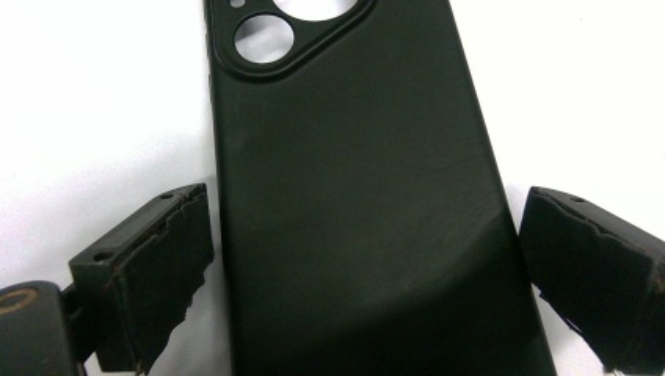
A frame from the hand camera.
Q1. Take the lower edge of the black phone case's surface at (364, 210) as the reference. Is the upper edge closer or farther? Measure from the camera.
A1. farther

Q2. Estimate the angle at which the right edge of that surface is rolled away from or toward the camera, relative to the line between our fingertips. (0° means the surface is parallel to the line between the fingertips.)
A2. 1 degree away

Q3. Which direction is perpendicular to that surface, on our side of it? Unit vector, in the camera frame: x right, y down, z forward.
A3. x=0.01, y=-0.23, z=-0.97

